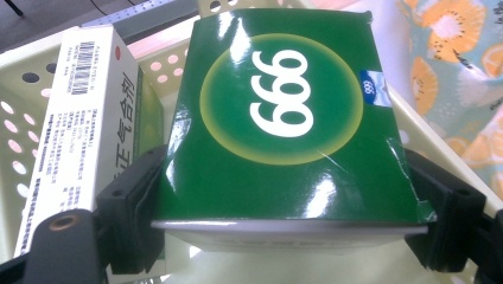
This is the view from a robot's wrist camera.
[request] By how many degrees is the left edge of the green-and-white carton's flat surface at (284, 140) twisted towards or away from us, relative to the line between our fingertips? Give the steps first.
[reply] Normal (right, down, forward): [-0.02, -0.44, -0.90]
Line between the fingertips: [1.00, 0.00, 0.00]
Result: away by 1°
